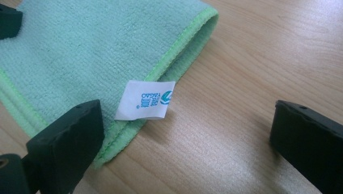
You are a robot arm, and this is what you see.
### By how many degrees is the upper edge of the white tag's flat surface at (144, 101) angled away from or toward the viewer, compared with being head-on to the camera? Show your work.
Normal (right, down, forward): [-0.39, -0.27, -0.88]
Result: 17° away from the viewer

